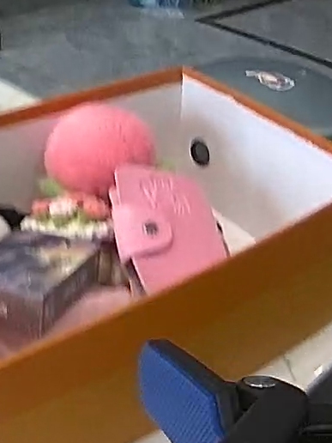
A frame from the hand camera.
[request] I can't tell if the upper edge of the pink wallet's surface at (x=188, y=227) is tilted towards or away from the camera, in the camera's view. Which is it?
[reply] Away
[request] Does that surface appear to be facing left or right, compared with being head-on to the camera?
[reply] Right
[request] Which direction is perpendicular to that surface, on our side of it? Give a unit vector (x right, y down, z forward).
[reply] (0.46, -0.61, -0.65)
